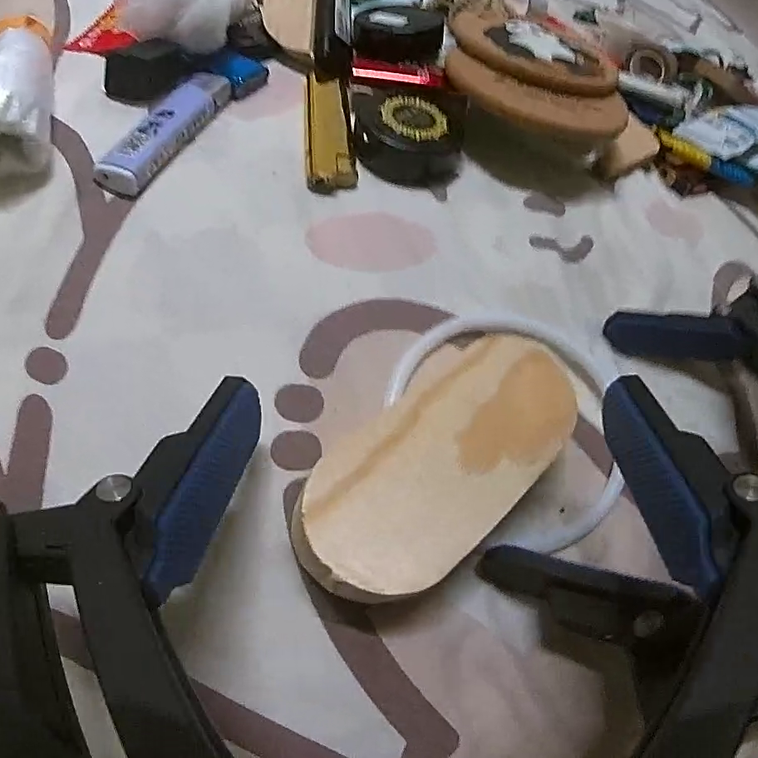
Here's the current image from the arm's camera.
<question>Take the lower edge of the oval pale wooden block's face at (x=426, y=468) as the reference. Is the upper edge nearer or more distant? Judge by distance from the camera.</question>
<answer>more distant</answer>
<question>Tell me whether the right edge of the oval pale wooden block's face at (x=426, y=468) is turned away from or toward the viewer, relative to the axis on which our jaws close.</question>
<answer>away from the viewer</answer>
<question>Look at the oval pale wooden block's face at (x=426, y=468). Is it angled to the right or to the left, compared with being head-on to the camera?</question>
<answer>to the right</answer>
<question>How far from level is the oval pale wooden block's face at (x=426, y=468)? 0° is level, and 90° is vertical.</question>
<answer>1°</answer>
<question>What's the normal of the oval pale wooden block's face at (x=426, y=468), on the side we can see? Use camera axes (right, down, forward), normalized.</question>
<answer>(0.21, -0.45, -0.87)</answer>
